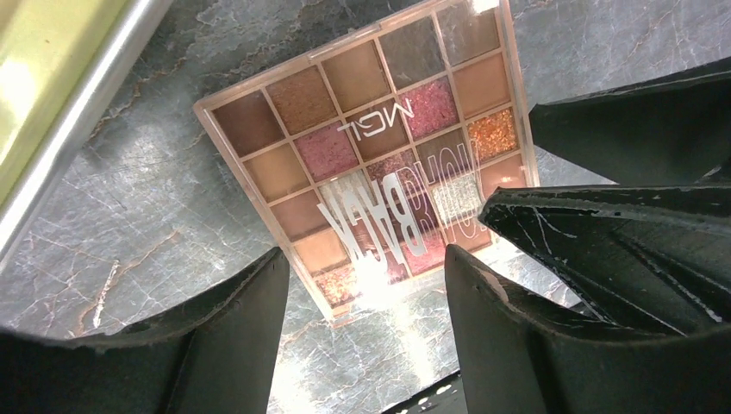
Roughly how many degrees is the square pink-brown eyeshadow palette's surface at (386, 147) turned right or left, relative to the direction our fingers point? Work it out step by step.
Normal (right, down, forward): x=0.11, y=0.41, z=-0.91
Fingers: x=0.00, y=-0.77, z=0.64
Result: Right by 8 degrees.
